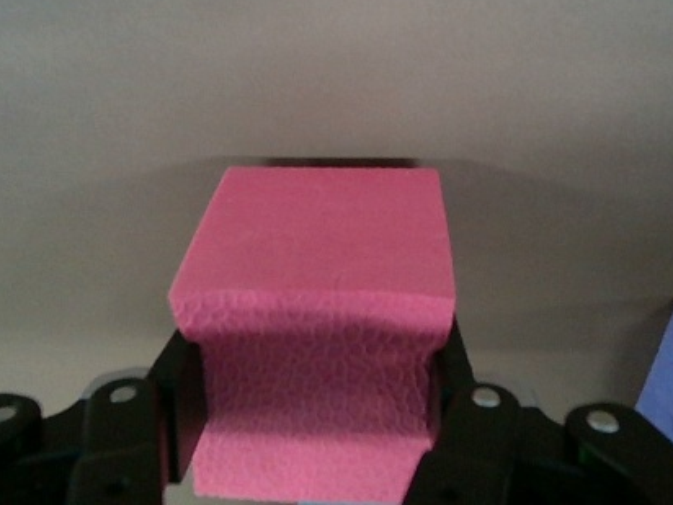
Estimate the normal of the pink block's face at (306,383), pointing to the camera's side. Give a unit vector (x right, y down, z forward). [-0.08, 0.57, -0.82]
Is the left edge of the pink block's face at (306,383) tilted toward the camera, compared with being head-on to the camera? no
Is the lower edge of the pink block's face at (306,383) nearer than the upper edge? no
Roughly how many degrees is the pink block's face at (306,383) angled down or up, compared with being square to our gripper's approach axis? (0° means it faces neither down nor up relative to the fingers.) 18° down
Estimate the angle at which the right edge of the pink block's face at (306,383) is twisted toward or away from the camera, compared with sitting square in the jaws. 3° toward
